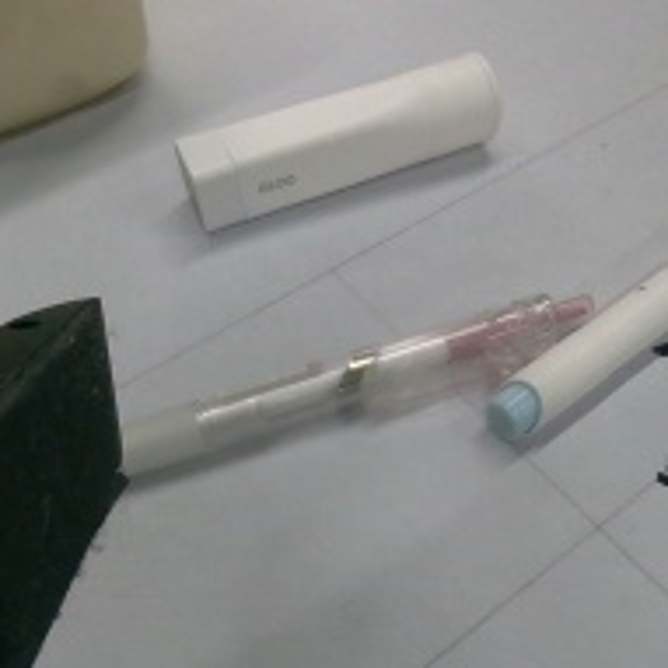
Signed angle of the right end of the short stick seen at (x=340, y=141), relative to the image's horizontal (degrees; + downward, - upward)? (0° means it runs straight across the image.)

-17

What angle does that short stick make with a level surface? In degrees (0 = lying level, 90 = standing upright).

3 degrees

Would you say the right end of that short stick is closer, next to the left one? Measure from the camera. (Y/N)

N

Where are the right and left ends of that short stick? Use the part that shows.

(x=499, y=93) and (x=187, y=187)

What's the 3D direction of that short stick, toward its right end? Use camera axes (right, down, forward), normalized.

(0.93, -0.32, 0.17)

